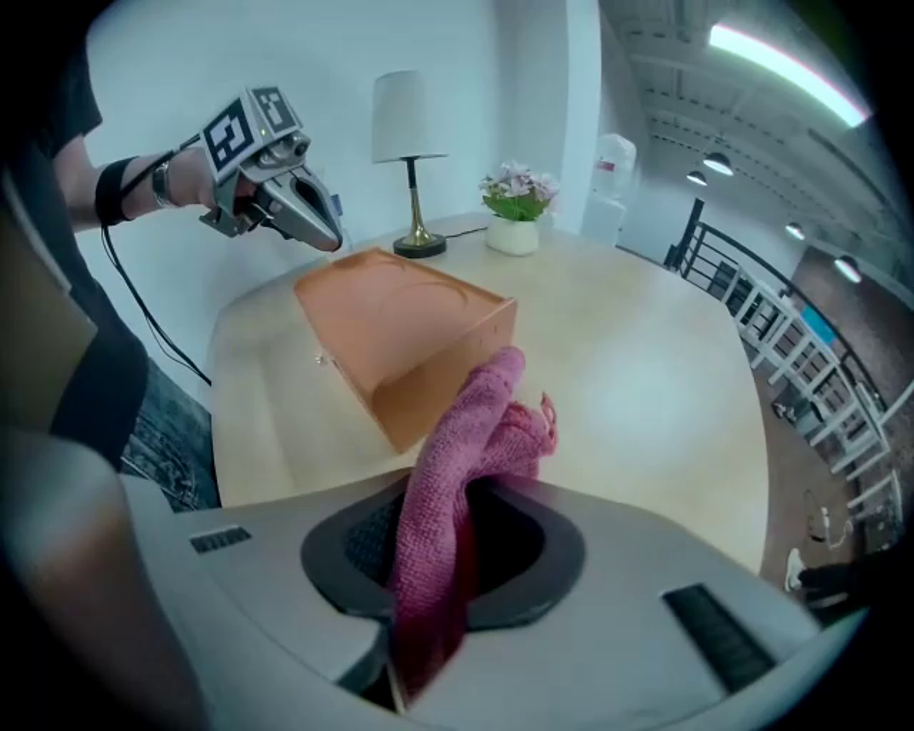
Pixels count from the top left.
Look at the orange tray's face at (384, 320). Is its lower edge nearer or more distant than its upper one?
nearer
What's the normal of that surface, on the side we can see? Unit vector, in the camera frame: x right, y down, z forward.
(-0.04, -0.67, -0.74)
